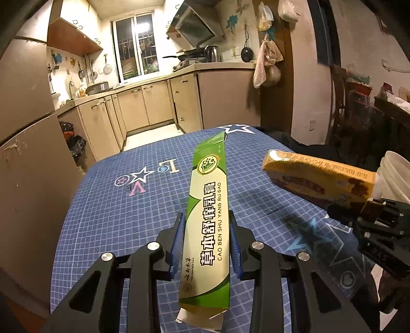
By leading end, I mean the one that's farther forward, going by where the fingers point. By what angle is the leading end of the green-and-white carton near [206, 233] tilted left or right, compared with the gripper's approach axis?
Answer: 3 deg right
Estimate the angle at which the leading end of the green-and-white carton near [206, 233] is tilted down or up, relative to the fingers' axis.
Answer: 34 deg up
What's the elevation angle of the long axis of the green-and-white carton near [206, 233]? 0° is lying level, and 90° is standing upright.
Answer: 13 deg
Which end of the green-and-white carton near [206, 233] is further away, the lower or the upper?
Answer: upper
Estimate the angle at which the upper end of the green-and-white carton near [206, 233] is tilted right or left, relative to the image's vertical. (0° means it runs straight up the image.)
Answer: 2 deg right
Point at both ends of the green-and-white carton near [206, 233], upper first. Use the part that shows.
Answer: [210, 131] and [202, 331]
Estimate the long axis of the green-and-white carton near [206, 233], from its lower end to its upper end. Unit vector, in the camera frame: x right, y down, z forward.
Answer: [0.04, -0.73, 0.69]
